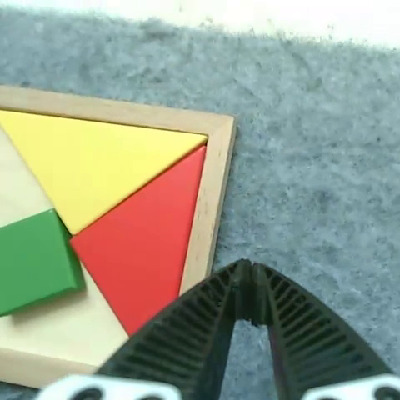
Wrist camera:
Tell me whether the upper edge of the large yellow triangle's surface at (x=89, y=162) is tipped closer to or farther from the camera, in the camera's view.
farther
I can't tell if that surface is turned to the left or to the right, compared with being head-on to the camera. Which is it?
left
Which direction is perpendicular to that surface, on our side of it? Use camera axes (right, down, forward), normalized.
[-0.26, -0.15, -0.95]
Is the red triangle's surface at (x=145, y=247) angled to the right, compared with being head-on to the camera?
no
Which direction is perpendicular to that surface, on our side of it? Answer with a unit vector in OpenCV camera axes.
[-0.23, -0.13, -0.97]
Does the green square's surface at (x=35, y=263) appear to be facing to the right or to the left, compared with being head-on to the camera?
left
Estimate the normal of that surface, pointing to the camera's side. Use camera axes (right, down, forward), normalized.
[-0.28, -0.15, -0.95]
